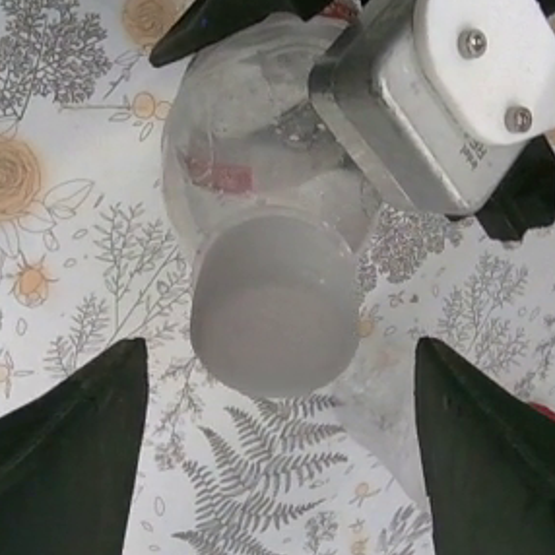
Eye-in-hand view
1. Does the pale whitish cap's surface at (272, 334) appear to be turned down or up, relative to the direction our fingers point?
up
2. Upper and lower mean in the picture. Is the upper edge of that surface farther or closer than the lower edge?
closer
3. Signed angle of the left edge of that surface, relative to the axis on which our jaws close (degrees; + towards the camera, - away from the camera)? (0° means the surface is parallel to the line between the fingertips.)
4
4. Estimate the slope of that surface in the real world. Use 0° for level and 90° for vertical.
23 degrees
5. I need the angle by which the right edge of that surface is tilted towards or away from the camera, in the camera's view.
3 degrees away from the camera
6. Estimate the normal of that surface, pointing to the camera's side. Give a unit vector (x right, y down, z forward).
x=0.05, y=0.46, z=-0.89
